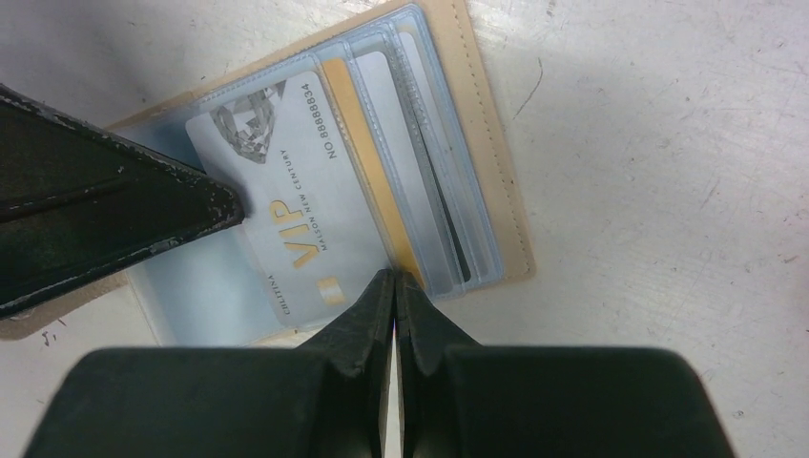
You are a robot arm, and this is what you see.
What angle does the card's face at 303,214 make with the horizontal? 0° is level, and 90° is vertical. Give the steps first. Normal (right, down, forward): (-0.13, 0.31, -0.94)
Up: (-0.15, 0.32, -0.94)
Result: 1 deg
